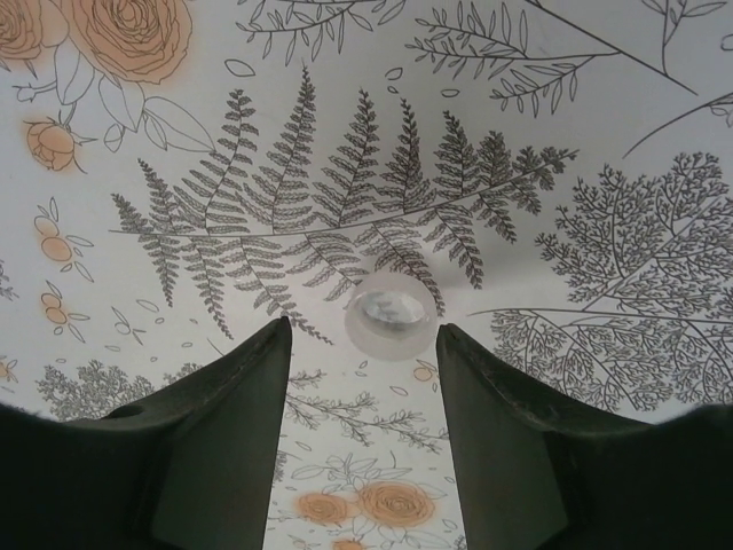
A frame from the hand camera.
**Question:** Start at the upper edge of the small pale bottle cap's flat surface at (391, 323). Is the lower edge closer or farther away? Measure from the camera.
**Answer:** farther away

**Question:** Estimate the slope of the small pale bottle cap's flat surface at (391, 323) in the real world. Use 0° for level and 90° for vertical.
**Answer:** 1°

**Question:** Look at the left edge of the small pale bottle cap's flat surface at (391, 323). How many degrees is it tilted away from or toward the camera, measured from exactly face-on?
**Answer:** 8° away from the camera

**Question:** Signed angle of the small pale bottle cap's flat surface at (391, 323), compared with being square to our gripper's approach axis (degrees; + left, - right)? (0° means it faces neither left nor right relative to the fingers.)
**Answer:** 9

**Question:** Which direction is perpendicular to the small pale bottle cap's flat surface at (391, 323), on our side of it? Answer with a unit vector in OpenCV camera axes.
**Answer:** (-0.16, 0.50, -0.85)

